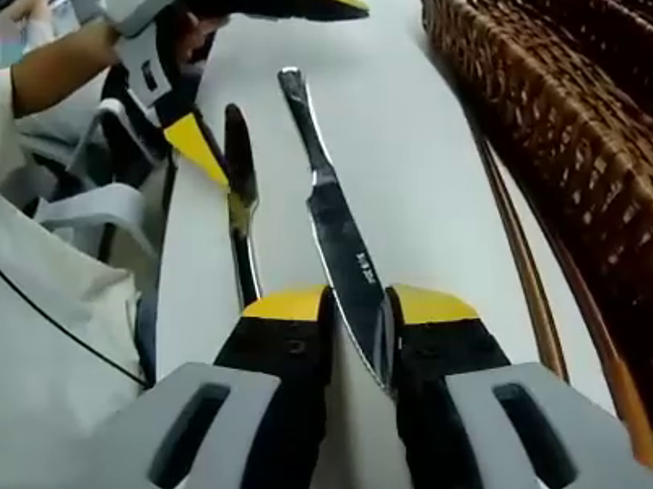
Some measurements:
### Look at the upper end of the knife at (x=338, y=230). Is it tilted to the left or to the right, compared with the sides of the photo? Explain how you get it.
Ends: upper (x=290, y=67); lower (x=392, y=389)
Result: Left.

